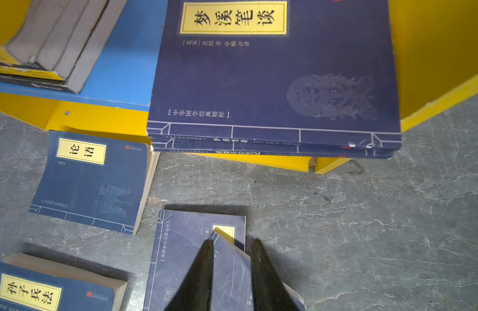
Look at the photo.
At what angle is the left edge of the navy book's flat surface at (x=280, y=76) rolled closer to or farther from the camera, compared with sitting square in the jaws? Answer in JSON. {"direction": "farther", "degrees": 2}
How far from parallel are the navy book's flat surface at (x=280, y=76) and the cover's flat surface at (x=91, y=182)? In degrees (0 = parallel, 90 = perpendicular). 5 degrees
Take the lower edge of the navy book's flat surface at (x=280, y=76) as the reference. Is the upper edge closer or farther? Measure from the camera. farther
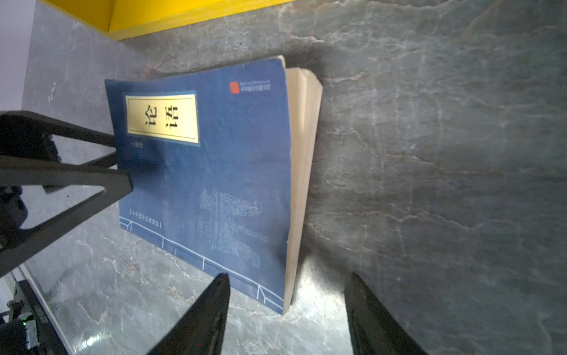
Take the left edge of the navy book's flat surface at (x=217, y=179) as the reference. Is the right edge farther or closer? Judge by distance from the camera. closer
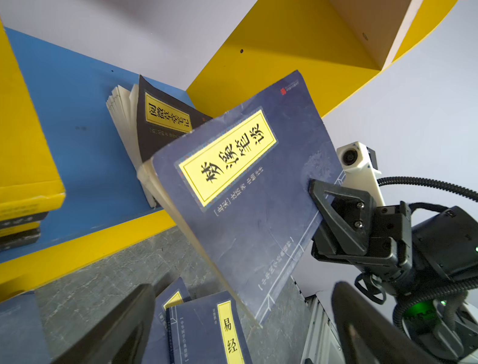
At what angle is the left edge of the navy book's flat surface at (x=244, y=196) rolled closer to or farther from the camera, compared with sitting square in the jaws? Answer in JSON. {"direction": "closer", "degrees": 40}
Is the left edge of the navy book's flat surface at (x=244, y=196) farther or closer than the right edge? closer
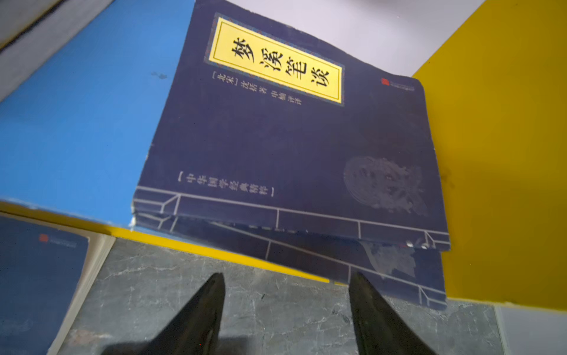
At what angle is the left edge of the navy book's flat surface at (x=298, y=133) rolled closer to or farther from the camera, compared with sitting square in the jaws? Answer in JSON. {"direction": "closer", "degrees": 16}
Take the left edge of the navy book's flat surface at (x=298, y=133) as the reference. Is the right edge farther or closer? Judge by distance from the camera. farther
